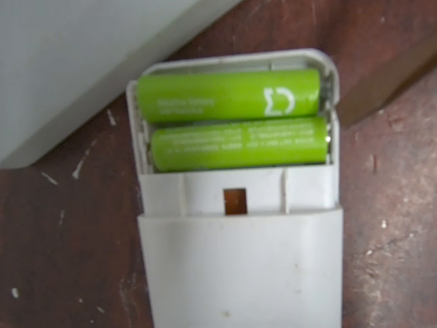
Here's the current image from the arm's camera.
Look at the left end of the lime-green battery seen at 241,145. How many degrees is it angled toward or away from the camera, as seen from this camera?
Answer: Away from the camera by 8°
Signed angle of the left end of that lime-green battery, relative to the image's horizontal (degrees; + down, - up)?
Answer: 4
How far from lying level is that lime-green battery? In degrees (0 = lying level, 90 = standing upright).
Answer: 1°
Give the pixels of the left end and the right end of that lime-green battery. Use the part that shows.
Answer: 151,153 and 329,139
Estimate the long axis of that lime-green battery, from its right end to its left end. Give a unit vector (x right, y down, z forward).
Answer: x=-0.97, y=0.08, z=0.21
